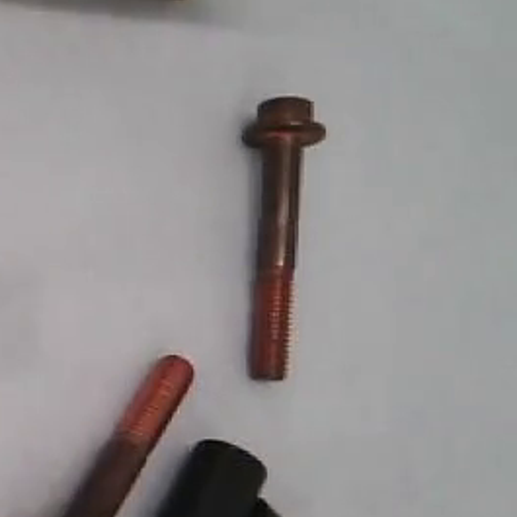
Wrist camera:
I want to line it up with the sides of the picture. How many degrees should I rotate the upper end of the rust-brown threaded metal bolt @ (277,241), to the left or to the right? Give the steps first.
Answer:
Ends: upper (288,97); lower (267,379)
Result: Turn it 4° left.
